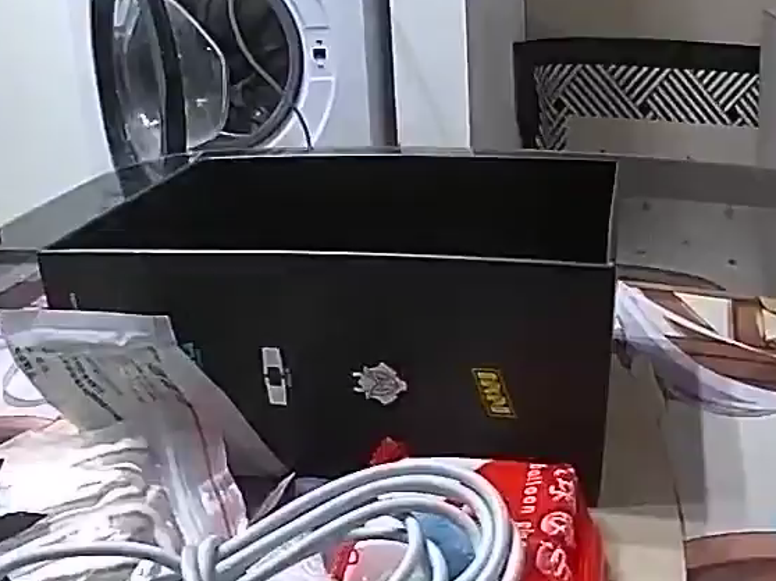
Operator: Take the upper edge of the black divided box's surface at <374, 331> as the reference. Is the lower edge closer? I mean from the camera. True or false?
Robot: false
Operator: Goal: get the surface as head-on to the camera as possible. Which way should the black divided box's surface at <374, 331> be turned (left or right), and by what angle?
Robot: turn it right by 18°
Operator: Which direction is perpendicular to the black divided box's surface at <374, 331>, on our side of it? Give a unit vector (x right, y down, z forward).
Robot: [-0.27, 0.35, -0.90]
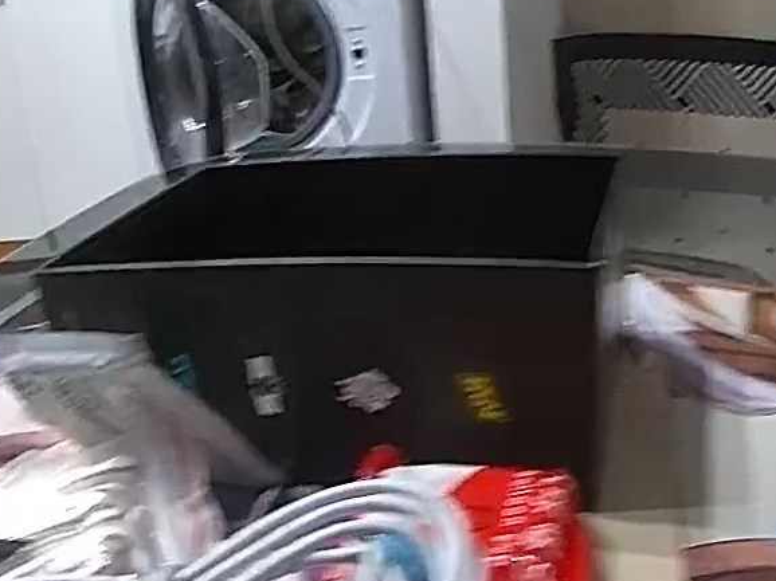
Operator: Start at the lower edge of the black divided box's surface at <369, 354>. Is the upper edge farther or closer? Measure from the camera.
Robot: closer
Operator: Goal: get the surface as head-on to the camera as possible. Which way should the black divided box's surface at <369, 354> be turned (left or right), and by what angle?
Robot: turn it right by 21°
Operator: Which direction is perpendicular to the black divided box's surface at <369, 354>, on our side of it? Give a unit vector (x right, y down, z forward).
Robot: [-0.31, 0.37, -0.87]
